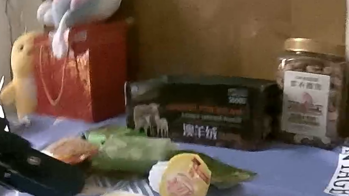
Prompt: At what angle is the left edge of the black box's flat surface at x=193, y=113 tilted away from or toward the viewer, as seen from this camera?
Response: away from the viewer by 27°

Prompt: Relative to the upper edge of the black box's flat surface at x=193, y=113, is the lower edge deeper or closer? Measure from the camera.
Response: deeper

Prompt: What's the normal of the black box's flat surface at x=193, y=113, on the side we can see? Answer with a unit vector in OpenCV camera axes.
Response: [-0.50, 0.12, -0.86]

